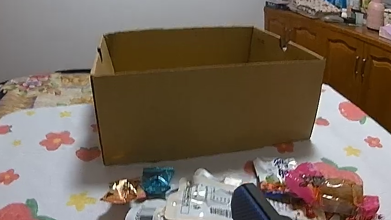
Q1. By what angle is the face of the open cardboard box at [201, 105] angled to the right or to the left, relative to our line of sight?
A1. 18 degrees to the right.

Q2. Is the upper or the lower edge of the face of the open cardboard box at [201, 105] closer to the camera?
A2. The upper edge.

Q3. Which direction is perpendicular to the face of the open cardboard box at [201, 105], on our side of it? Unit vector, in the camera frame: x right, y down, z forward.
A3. x=0.25, y=0.48, z=-0.84

